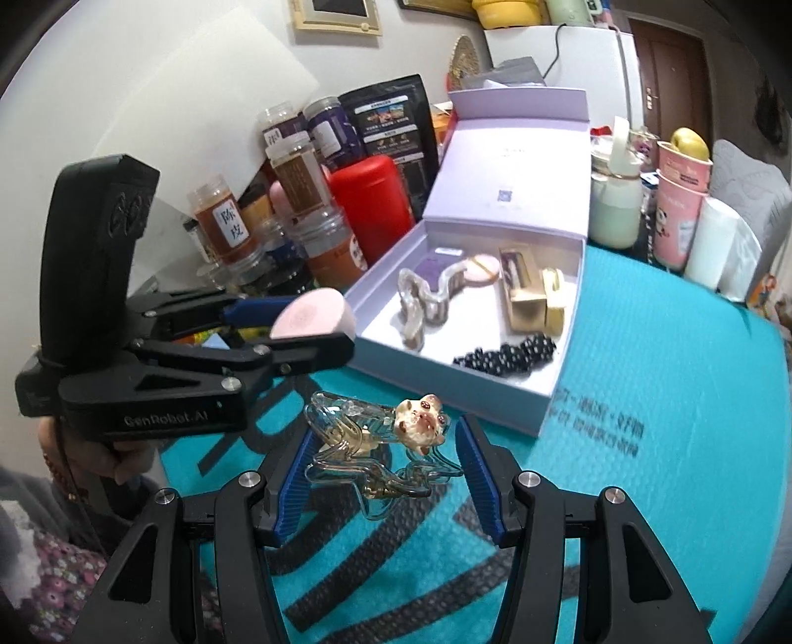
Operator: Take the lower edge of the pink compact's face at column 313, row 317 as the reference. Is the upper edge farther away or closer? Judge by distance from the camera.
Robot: farther away
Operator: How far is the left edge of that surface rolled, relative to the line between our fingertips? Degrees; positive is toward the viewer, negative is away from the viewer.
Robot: -22
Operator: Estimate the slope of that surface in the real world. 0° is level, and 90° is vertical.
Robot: 9 degrees
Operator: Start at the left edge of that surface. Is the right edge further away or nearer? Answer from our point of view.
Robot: nearer
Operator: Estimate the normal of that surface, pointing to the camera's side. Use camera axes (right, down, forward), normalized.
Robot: x=-0.36, y=-0.61, z=-0.70
